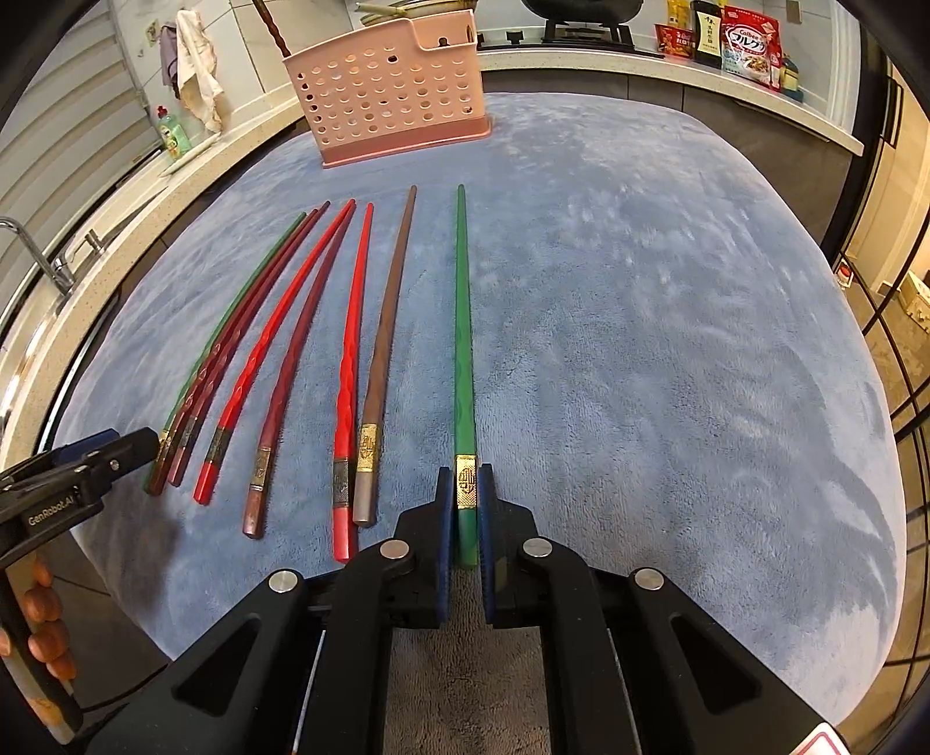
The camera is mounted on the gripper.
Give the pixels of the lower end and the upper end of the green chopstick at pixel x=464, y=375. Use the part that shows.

x=467, y=567 and x=460, y=184

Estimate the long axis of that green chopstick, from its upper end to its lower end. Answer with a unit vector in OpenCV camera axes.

(0.02, 0.82, -0.58)

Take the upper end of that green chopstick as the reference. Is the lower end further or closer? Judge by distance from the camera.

closer

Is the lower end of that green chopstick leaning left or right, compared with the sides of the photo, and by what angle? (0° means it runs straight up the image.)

1° right

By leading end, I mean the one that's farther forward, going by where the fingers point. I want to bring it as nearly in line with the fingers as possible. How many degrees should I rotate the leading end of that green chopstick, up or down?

turn it 42° down

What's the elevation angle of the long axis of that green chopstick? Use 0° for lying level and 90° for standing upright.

2°

